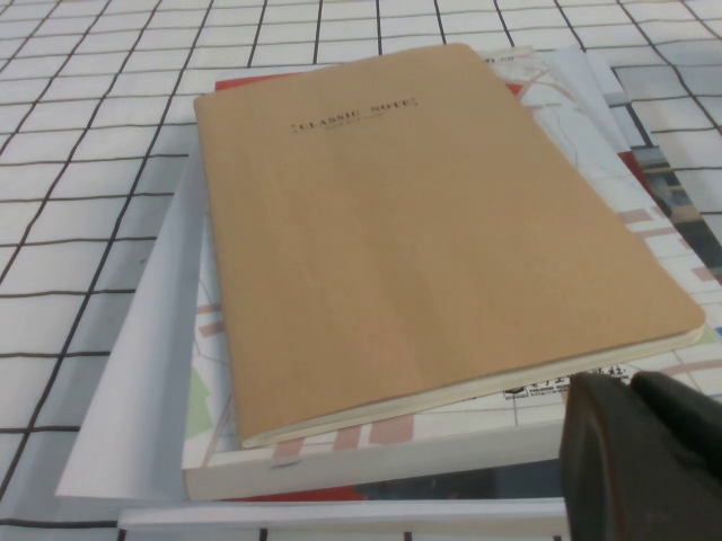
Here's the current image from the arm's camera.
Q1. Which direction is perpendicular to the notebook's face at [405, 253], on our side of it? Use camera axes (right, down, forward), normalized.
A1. x=-0.12, y=-0.73, z=-0.67

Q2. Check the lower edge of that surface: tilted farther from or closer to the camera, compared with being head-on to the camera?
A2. Closer to the camera.

